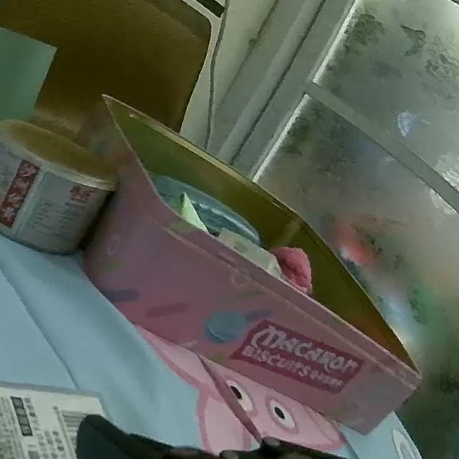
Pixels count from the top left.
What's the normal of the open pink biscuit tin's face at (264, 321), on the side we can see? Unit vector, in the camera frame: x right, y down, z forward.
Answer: x=0.30, y=0.44, z=-0.84
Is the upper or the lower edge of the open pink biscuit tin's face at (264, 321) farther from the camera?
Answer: The lower edge.
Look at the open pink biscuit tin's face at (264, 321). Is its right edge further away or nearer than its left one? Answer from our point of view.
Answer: Further away.
